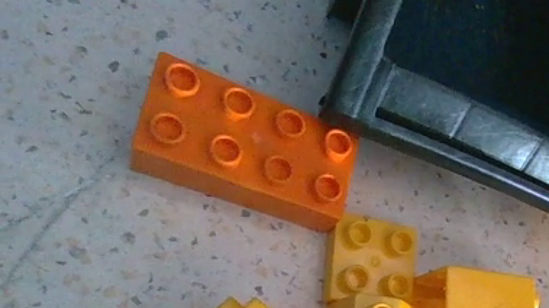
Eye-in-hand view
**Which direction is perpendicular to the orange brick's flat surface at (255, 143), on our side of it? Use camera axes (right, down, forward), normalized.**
(0.23, -0.30, -0.92)

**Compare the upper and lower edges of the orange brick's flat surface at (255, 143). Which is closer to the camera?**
lower

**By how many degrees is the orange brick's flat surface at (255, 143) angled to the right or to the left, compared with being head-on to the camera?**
right by 12 deg

